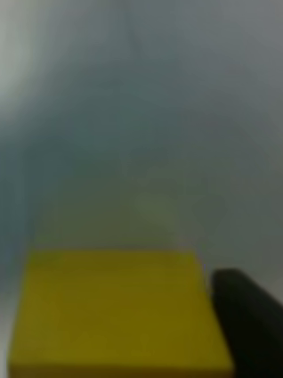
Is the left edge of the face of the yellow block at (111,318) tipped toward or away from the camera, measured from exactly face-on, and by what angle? 4° toward
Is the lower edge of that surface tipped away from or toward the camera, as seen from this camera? Toward
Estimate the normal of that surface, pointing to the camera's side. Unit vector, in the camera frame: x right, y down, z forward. x=0.06, y=-0.91, z=-0.40
